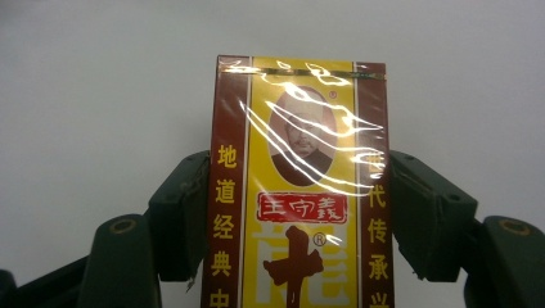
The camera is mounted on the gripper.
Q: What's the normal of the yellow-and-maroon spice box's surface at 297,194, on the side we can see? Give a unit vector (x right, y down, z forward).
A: [0.01, -0.19, -0.98]
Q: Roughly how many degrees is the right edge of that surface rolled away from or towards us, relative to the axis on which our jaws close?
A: 0°.
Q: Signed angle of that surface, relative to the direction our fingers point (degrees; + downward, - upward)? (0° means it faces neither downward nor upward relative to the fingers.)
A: -29
